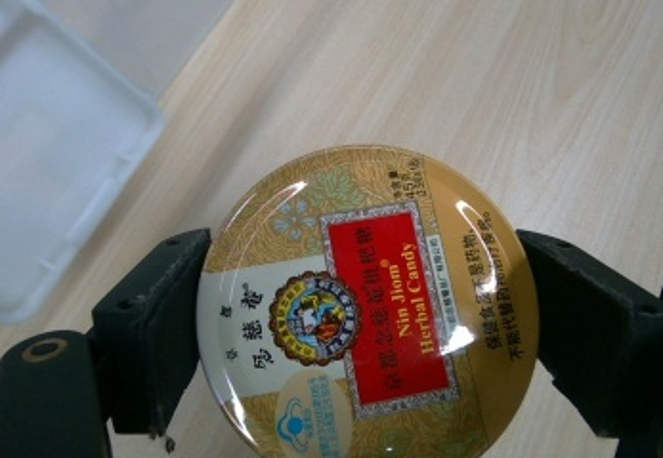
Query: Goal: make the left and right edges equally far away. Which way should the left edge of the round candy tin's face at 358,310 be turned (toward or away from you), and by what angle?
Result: Turn it 6° away from me.
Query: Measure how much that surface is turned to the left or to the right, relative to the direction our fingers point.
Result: 2° to the right.
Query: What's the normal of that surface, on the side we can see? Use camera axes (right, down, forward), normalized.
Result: (0.05, -0.11, -0.99)
